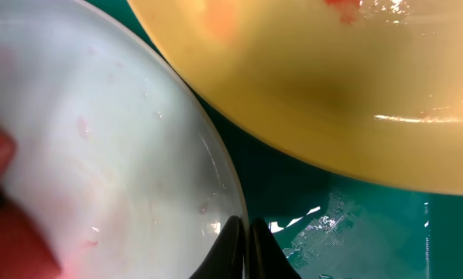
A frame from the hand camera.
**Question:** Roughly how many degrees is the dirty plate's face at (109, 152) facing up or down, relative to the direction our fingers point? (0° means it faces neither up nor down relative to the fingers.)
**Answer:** Up by 12°

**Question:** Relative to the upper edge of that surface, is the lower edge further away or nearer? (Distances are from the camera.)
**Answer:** Further away

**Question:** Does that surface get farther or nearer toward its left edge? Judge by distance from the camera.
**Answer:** Farther

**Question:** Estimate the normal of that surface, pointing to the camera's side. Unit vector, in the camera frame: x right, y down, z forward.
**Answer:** [-0.21, 0.21, -0.95]

